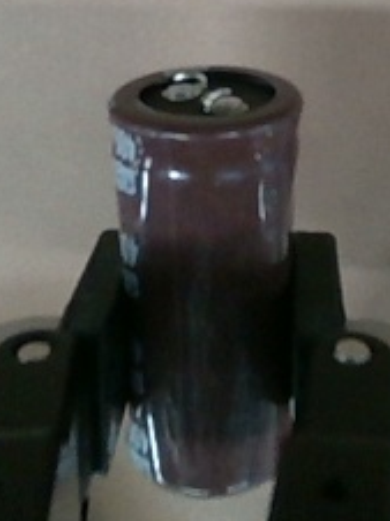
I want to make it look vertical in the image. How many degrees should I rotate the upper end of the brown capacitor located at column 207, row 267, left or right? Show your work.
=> Ends: upper column 201, row 67; lower column 214, row 494
Result: Turn it 2 deg right
